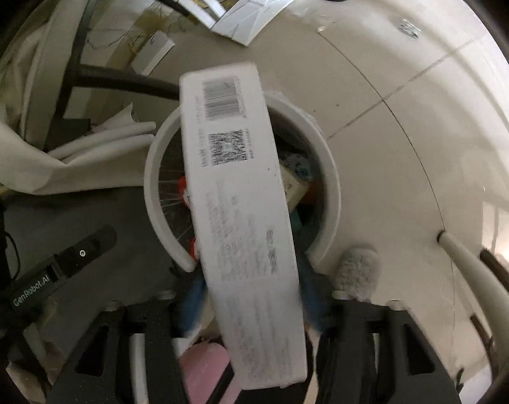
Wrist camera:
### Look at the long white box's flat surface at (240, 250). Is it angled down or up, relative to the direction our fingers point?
Up.

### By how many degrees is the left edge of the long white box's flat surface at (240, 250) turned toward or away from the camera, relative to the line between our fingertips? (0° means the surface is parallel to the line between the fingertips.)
3° toward the camera.

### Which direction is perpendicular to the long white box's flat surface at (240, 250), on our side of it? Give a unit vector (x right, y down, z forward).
[0.06, 0.01, -1.00]

